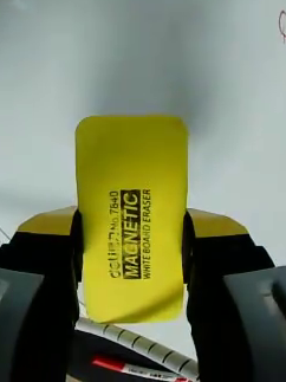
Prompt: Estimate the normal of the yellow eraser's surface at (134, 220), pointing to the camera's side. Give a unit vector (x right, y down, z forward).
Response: [0.04, 0.16, -0.99]

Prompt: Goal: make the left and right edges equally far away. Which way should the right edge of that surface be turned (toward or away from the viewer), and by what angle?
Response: 0 degrees

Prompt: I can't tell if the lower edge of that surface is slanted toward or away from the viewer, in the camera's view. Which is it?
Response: away from the viewer

